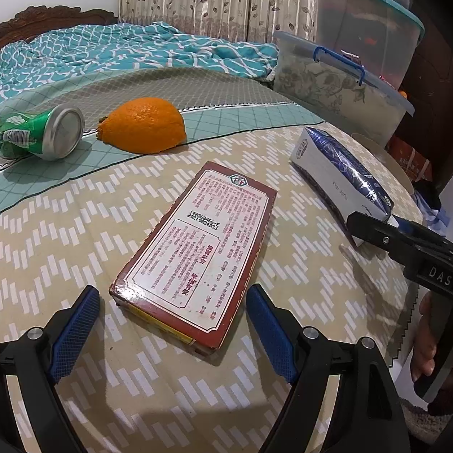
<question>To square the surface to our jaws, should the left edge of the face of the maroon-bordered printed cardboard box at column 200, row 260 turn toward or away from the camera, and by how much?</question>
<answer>turn it 4 degrees away from the camera</answer>
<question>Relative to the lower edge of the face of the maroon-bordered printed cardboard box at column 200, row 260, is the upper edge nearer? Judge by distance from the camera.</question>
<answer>no</answer>
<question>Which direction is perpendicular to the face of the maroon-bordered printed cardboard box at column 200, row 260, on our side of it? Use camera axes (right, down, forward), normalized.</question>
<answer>[0.26, -0.61, -0.75]</answer>
